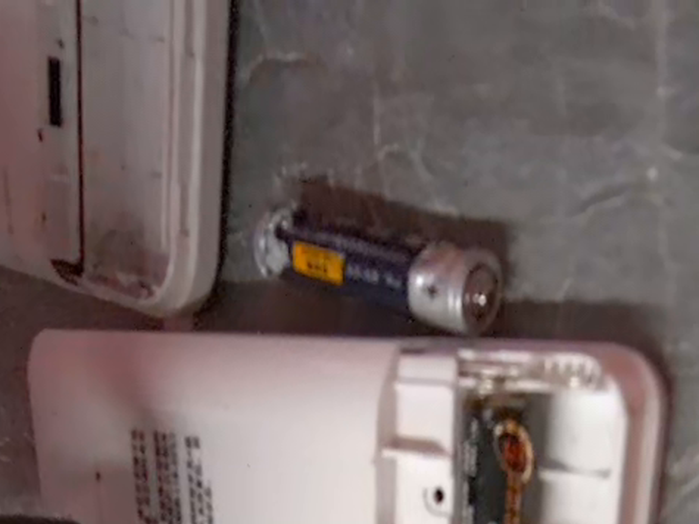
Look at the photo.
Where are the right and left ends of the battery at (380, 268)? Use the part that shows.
(500, 300) and (255, 235)

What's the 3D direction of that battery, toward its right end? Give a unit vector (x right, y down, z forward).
[0.73, 0.14, -0.67]

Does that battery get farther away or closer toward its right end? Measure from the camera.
Closer.

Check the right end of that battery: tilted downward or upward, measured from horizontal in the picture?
Down.

